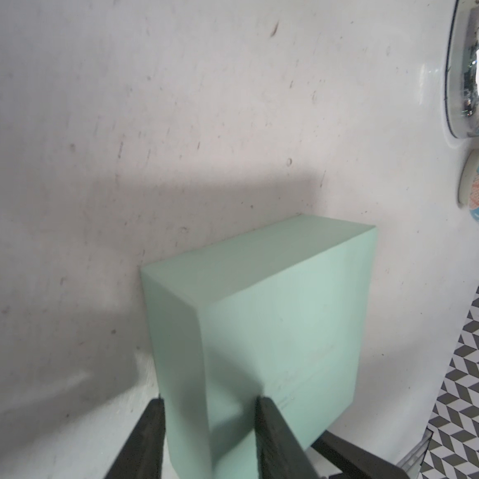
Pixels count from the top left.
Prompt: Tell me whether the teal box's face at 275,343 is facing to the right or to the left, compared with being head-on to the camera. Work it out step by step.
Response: Normal (right, down, forward): x=0.70, y=0.20, z=-0.69
Result: Right

